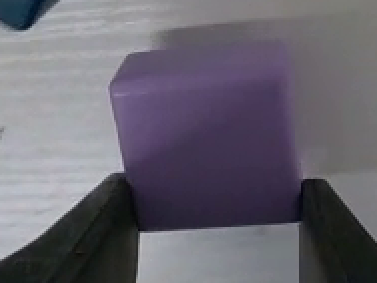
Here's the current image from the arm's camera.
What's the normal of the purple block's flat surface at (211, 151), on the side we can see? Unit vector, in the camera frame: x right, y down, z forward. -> (-0.14, 0.43, -0.89)
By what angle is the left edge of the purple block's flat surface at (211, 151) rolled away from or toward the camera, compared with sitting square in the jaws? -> away from the camera by 4°
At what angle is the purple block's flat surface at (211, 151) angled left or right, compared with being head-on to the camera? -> left by 8°
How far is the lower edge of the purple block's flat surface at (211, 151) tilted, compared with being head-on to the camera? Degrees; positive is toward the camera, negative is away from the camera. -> -26
